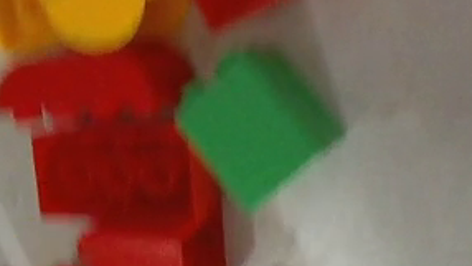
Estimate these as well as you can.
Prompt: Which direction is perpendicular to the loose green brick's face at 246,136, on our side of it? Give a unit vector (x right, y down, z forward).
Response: [-0.39, 0.19, -0.90]

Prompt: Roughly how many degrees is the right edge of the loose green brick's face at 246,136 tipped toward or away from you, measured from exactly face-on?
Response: 22° toward me

